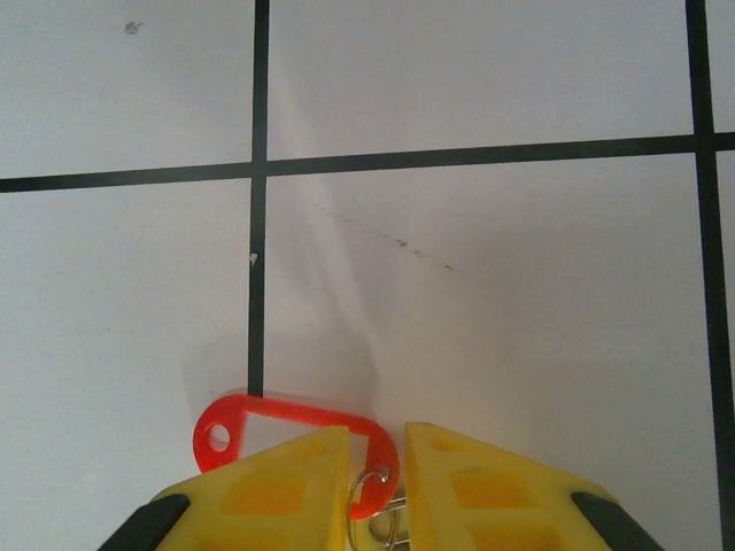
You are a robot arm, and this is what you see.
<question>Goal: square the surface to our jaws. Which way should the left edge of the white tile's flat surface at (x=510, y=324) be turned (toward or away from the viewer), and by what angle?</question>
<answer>Turn it 8 degrees toward the viewer</answer>
